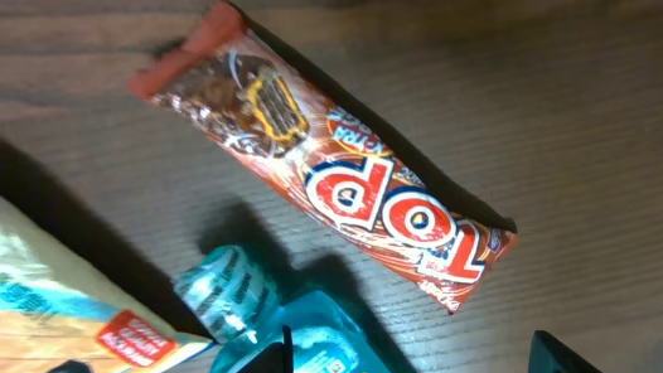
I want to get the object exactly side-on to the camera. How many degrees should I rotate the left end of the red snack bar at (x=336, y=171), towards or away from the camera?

Turn it 1 deg away from the camera

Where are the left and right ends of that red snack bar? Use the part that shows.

(x=169, y=32) and (x=475, y=289)

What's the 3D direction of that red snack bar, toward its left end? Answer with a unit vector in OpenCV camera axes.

x=-0.77, y=-0.64, z=-0.03

